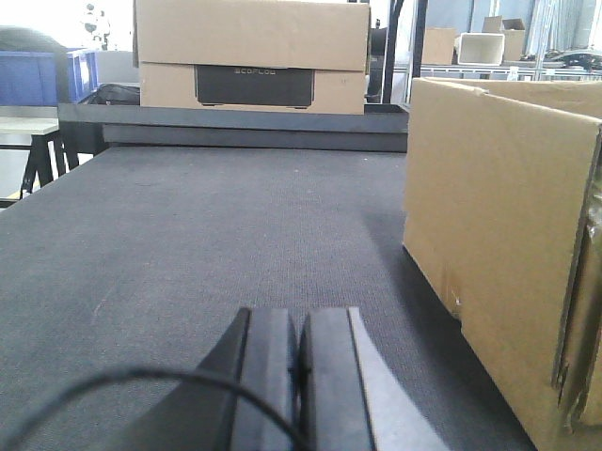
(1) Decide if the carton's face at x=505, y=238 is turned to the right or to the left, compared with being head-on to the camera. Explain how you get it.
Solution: Normal (right, down, forward): [-1.00, 0.04, -0.05]
Result: to the left
